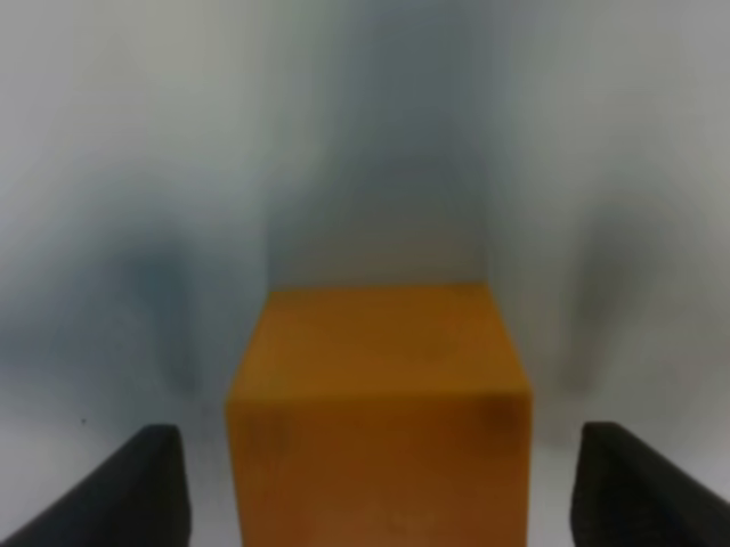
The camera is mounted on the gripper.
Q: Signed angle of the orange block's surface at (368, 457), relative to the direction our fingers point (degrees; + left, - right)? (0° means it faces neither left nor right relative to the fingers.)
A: 0
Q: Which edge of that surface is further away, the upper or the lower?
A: Lower
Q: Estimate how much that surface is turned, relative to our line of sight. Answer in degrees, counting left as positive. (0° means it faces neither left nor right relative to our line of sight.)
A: 0
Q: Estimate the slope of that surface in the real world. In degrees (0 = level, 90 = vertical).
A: 0 degrees
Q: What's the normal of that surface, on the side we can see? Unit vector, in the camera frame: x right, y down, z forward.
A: x=-0.01, y=0.28, z=-0.96
